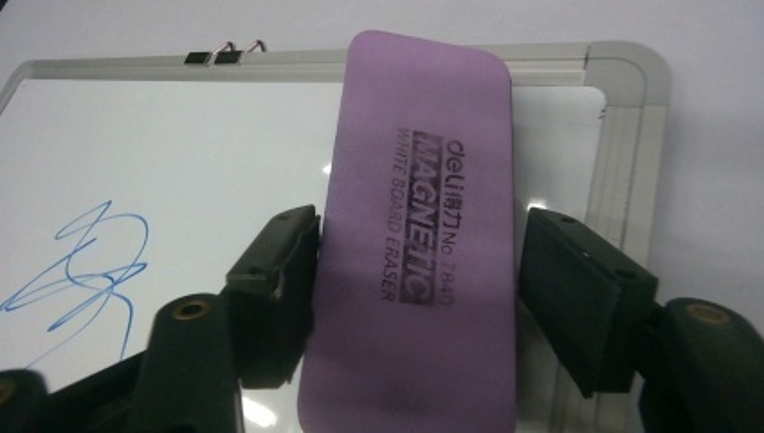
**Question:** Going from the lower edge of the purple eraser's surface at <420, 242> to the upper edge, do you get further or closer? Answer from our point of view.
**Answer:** Further.

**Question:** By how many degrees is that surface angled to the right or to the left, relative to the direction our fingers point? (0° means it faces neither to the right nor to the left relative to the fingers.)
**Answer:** 0 deg.

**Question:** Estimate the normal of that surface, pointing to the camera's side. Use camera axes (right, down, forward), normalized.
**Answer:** [0.01, -0.28, -0.96]

